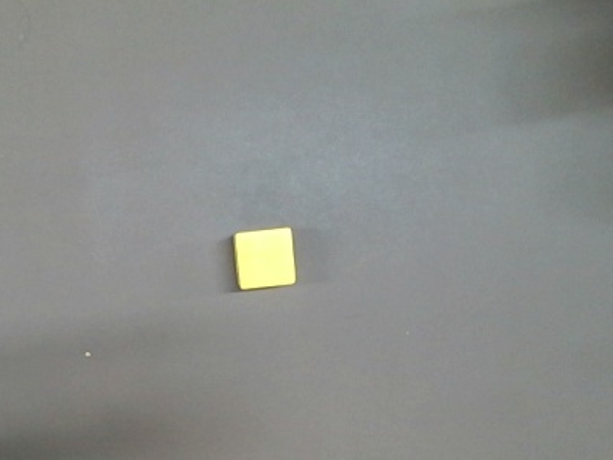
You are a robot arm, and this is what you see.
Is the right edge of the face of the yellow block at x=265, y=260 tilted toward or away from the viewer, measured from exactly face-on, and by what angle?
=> Away by 2°.
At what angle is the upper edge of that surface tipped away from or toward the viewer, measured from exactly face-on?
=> 0°.
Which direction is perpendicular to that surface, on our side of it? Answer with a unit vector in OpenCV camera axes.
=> x=0.10, y=-0.05, z=-0.99
